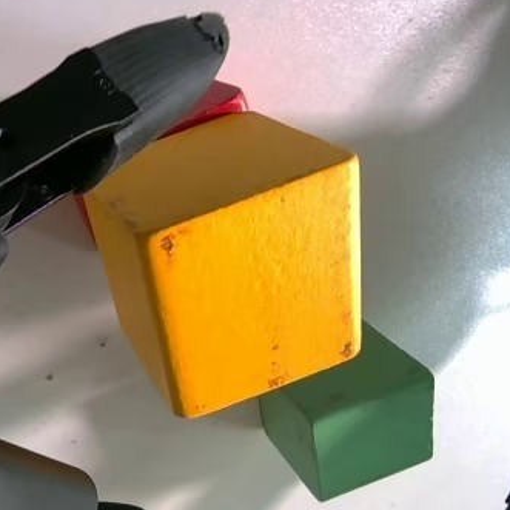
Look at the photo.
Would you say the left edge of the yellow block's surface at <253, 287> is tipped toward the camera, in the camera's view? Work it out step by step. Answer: Normal (right, down, forward): (0.47, 0.36, -0.80)
Result: Yes
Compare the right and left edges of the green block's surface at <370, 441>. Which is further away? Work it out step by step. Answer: Normal (right, down, forward): (0.43, 0.36, -0.83)
Result: The right edge
